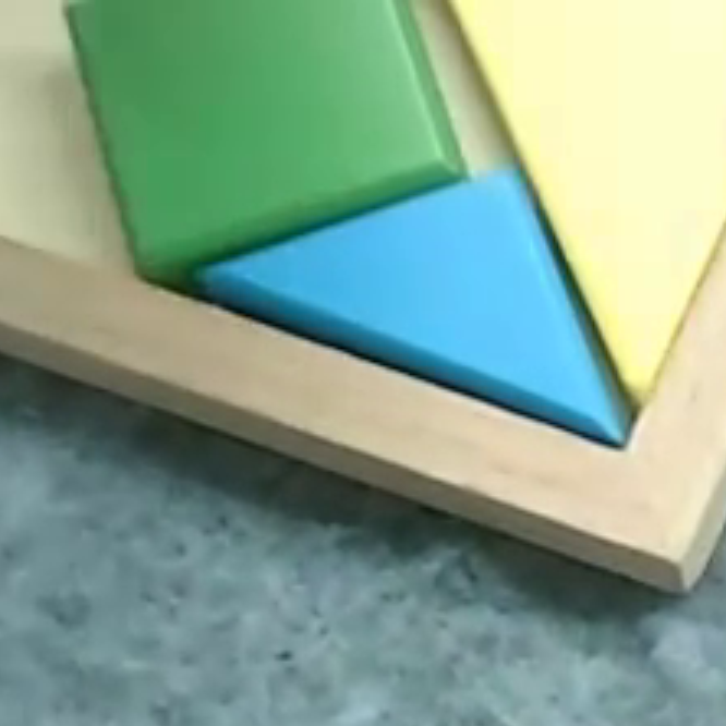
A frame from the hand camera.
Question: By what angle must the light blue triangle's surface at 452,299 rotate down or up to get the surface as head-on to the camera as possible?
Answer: Turn it 32 deg down

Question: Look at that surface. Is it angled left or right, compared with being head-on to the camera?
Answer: Left

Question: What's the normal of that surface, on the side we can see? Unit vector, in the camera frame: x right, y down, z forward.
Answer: (-0.30, -0.47, -0.83)

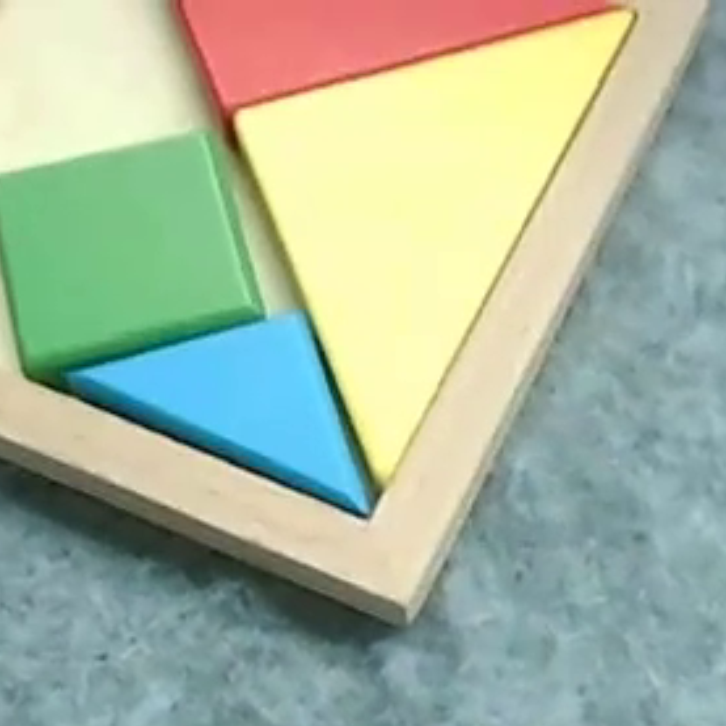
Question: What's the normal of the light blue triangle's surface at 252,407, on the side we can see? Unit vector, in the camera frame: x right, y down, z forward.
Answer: (-0.06, -0.53, -0.84)

